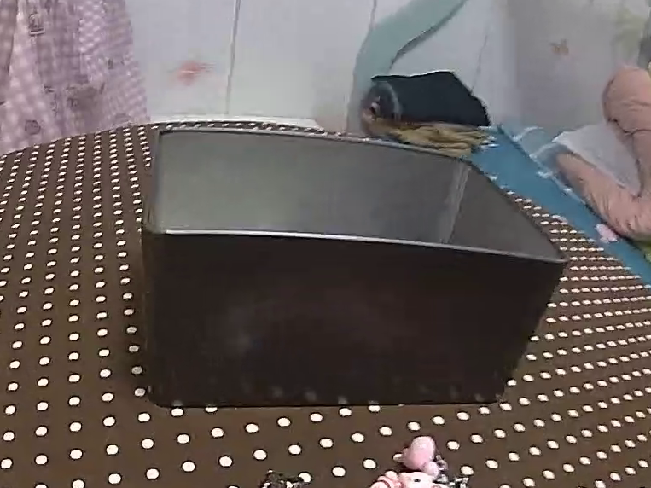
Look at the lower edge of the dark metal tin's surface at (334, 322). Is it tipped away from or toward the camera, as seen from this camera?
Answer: away from the camera
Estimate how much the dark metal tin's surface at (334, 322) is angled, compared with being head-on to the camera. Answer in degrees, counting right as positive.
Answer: 16
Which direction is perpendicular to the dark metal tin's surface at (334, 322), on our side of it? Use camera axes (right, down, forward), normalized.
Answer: [0.21, 0.50, -0.84]
